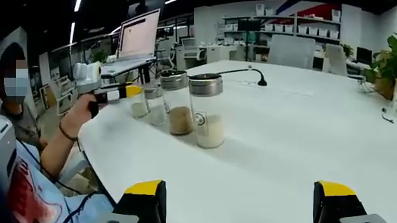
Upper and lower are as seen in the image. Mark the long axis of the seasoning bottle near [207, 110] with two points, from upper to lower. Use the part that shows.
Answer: [204, 74] and [210, 147]
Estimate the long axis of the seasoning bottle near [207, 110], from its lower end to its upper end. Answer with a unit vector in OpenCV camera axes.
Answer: x=-0.10, y=-0.91, z=-0.40
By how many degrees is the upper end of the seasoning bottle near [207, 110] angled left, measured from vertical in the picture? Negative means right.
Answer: 5
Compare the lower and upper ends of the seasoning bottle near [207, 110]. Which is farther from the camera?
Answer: The lower end
